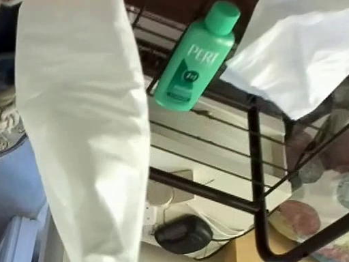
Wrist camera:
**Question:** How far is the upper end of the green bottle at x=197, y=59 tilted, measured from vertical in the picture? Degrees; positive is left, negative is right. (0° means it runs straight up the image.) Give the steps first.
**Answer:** Ends: upper x=232, y=3; lower x=165, y=109
Result: -32

